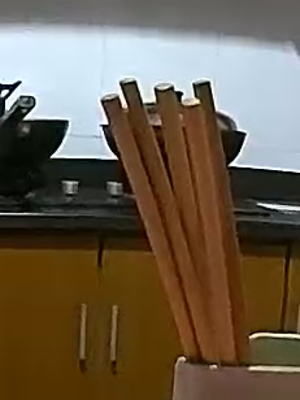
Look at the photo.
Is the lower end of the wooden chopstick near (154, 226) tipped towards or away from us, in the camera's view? away
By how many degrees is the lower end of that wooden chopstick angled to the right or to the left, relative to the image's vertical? 18 degrees right
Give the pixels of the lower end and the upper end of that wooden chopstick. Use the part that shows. (195, 360) and (110, 94)
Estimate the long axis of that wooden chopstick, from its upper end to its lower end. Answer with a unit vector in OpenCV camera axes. x=0.27, y=0.89, z=0.36
